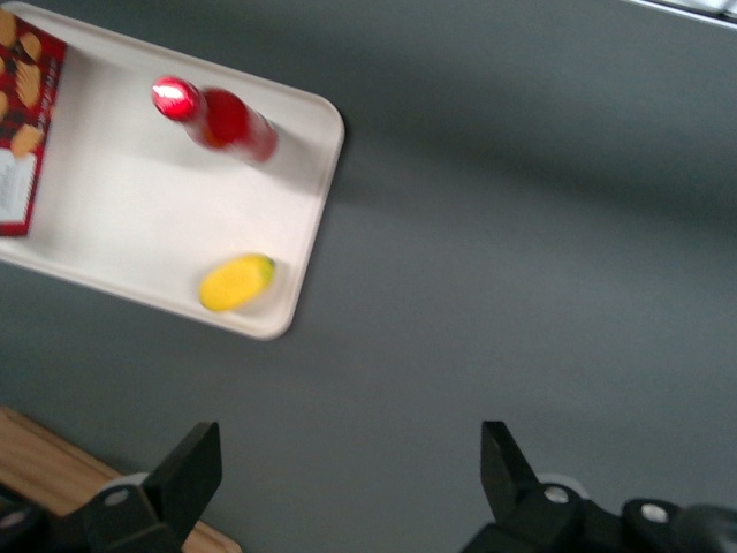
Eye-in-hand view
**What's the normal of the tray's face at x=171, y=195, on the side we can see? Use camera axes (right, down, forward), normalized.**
x=-0.04, y=0.13, z=-0.99

